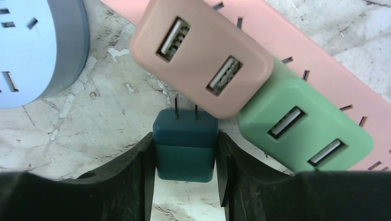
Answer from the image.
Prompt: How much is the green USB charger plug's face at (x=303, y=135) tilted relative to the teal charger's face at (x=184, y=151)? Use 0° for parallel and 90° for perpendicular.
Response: 6 deg.

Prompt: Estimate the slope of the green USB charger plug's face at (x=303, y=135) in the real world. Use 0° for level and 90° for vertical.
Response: 2 deg.

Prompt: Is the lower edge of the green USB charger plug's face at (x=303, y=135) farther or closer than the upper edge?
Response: Farther.

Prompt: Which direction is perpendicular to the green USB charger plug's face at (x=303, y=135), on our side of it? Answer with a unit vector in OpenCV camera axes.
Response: (-0.13, 0.37, -0.92)

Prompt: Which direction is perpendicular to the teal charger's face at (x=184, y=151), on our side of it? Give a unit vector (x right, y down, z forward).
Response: (-0.05, 0.42, -0.90)

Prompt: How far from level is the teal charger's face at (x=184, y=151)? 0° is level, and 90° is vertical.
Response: 4 deg.

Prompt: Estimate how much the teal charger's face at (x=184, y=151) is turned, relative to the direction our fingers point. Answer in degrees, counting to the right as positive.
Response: -4

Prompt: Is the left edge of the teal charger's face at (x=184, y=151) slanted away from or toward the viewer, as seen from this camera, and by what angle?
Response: 7 deg away from the viewer.

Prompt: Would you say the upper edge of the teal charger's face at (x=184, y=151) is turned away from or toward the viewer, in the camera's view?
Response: Toward the viewer.

